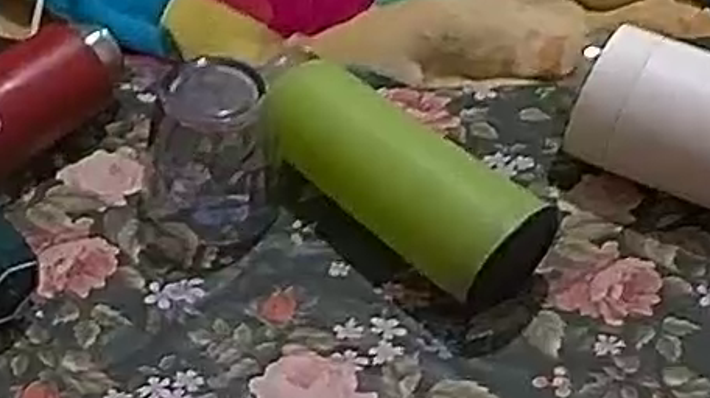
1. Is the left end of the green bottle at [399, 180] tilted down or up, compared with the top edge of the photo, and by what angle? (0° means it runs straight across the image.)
Up by 37°
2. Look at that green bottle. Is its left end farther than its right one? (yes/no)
Yes
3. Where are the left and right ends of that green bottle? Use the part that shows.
[272, 77] and [531, 276]
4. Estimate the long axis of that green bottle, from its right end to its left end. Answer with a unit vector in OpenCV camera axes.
[-0.65, -0.59, 0.48]
